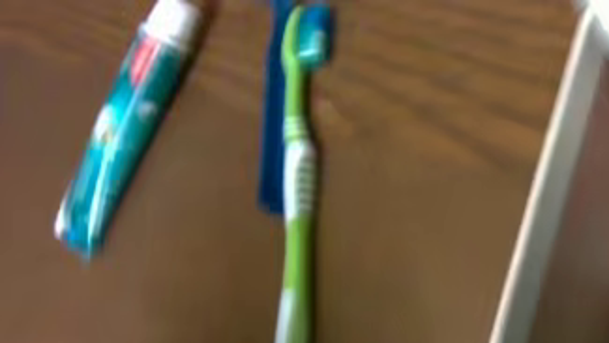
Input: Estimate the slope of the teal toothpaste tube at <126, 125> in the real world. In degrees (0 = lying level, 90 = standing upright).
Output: 4 degrees.
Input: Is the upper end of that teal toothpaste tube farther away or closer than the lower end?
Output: Closer.
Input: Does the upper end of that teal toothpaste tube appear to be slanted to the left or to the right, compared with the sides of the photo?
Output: Right.
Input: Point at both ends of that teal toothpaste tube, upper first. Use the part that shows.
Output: <183, 0> and <69, 250>
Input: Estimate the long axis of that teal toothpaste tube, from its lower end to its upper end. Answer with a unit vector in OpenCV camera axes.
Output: x=0.46, y=-0.87, z=-0.20
